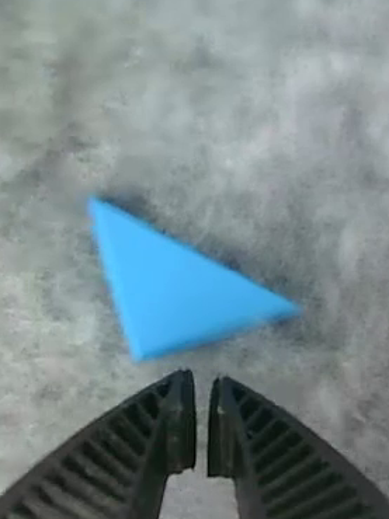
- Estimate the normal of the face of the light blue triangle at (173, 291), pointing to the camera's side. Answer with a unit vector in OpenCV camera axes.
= (0.05, -0.13, -0.99)
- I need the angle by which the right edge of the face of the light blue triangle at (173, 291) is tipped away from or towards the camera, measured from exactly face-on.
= 1° away from the camera.
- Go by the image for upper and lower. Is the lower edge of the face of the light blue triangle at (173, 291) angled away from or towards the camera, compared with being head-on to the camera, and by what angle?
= 5° towards the camera.
